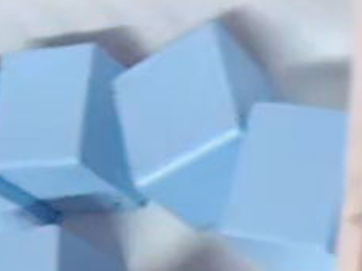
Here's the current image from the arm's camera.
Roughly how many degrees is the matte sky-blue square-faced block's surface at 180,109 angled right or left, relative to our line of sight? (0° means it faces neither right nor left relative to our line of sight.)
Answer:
35 degrees left.
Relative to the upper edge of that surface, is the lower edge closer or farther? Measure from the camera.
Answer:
Closer.
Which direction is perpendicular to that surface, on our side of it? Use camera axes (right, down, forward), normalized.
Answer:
x=-0.53, y=-0.40, z=-0.75
